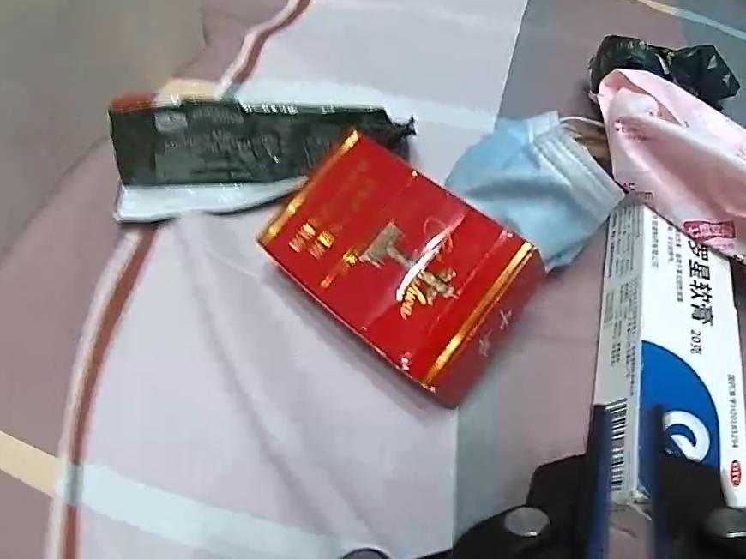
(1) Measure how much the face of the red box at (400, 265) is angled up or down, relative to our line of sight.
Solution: 21° up
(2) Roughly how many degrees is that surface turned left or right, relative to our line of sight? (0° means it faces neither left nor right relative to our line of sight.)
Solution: 19° left
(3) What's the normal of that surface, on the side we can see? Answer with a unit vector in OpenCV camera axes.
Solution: [-0.35, -0.31, -0.88]
